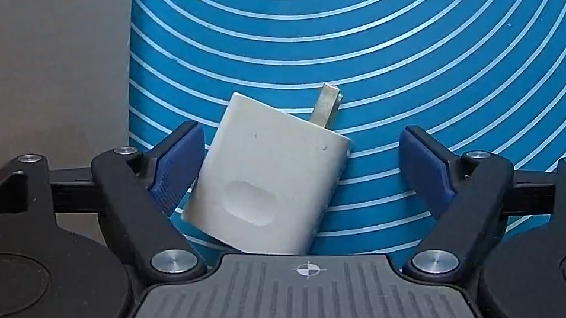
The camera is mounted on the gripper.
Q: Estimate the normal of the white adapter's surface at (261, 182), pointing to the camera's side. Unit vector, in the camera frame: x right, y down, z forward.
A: x=-0.21, y=0.02, z=-0.98
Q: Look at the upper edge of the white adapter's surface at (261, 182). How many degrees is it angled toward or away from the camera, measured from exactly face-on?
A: 4° toward
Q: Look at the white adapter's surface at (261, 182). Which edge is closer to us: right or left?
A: right
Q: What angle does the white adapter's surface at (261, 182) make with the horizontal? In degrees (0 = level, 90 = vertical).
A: 3°
